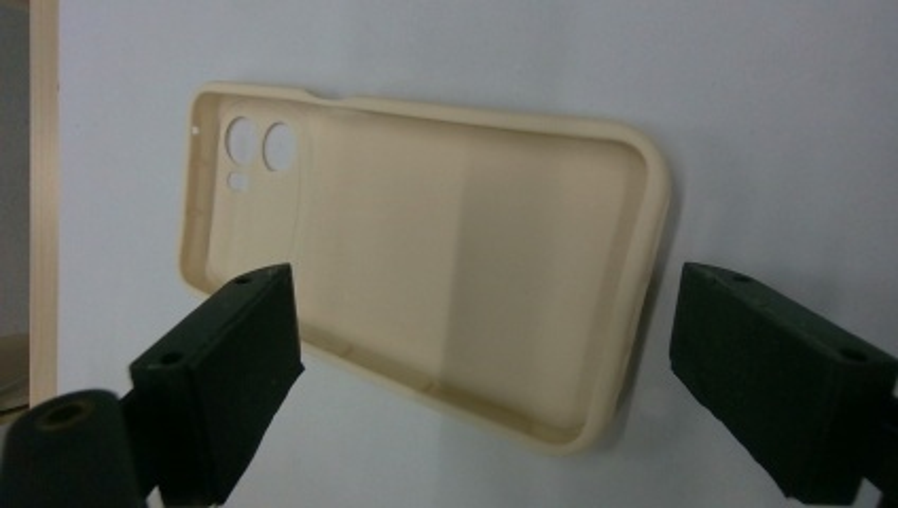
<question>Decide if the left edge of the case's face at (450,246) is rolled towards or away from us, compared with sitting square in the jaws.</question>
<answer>away</answer>
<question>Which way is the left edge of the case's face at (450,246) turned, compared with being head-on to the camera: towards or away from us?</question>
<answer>away</answer>
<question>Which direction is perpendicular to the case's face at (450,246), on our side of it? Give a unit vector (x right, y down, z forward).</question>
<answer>(-0.47, 0.03, -0.88)</answer>
